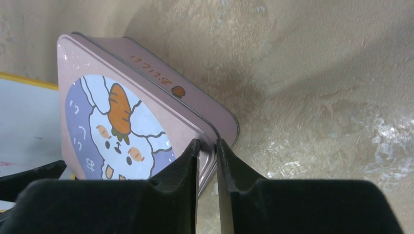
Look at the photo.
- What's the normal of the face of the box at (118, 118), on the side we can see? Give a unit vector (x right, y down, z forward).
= x=-0.50, y=0.33, z=-0.80
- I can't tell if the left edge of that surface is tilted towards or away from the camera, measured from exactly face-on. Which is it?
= Away from the camera
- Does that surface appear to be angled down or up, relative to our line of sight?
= Down
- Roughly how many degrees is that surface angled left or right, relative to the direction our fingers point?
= 32° left
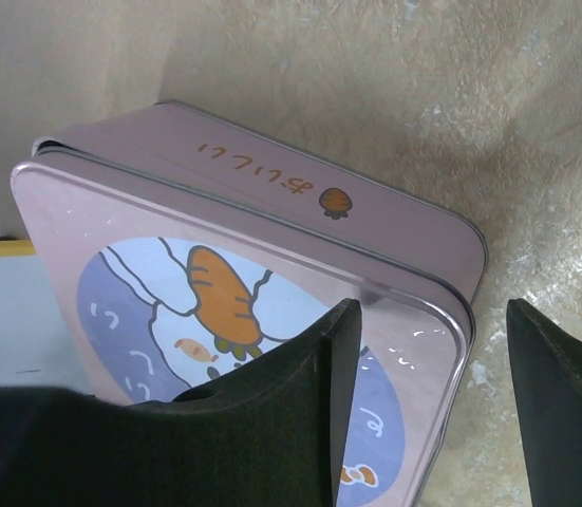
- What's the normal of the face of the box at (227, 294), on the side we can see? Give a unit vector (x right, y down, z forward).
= x=-0.50, y=0.53, z=-0.68
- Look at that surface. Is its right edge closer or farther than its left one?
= Closer
